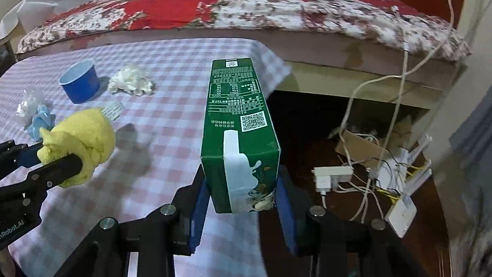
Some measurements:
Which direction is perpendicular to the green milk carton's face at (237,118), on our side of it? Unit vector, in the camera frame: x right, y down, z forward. (-0.05, -0.74, -0.67)
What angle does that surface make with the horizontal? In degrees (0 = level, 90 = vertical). 7°
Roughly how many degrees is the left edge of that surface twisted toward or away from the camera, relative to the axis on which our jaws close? 4° away from the camera
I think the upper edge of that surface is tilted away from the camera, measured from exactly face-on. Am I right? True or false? true
